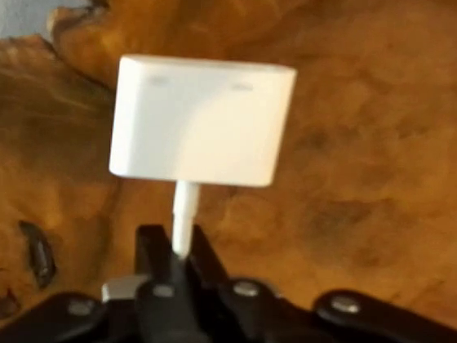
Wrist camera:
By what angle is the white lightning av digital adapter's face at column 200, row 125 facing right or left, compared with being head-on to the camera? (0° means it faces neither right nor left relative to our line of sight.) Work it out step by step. Normal (right, down, forward): [0.16, 0.34, -0.93]
Result: 7° right
